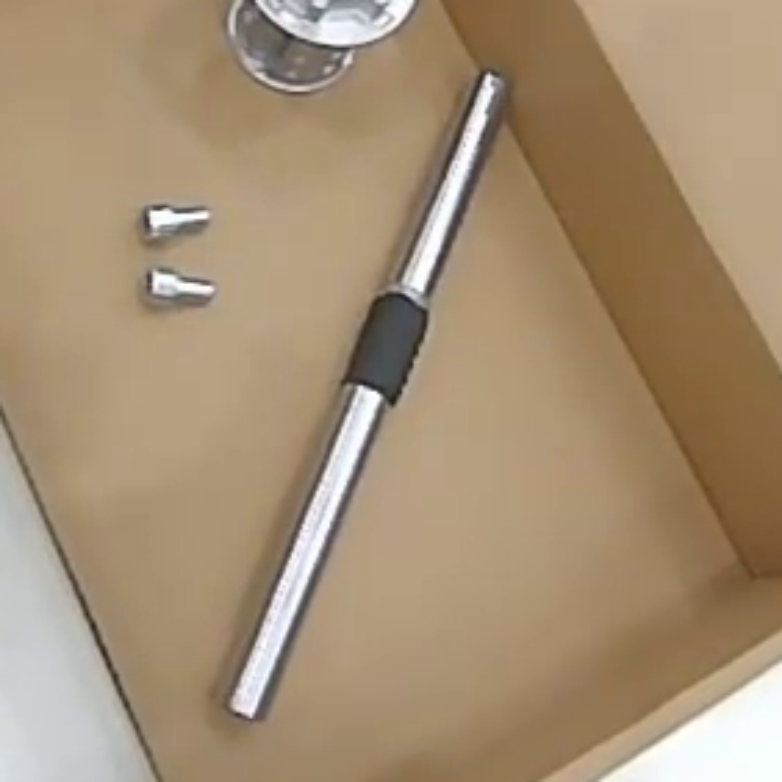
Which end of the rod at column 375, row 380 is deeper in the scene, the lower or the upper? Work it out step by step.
Ends: lower column 238, row 719; upper column 497, row 73
Axis, upper to lower (right, down, forward): x=-0.36, y=0.90, z=-0.23
Result: the upper end

